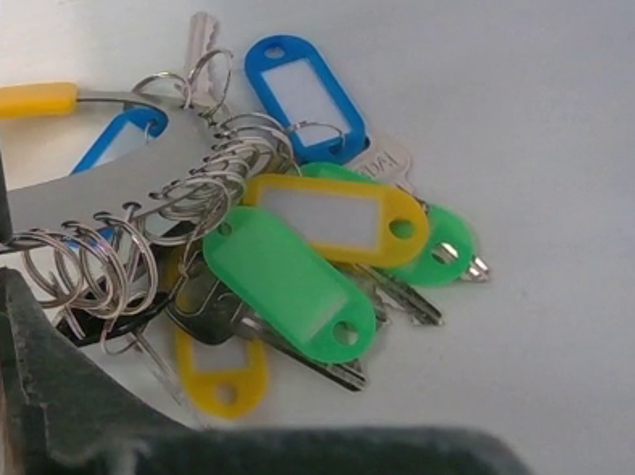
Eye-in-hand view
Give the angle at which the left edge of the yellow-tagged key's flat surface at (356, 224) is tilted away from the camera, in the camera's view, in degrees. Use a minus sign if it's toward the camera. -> -12
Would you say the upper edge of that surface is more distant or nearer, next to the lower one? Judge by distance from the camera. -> more distant
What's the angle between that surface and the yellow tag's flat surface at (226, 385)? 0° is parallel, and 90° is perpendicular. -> 3 deg
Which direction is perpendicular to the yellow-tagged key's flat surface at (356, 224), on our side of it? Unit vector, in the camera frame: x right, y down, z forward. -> [0.16, -0.33, -0.93]
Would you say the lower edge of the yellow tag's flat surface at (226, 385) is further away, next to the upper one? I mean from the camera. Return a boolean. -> false
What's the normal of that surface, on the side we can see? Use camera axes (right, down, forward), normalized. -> [0.11, -0.34, -0.93]
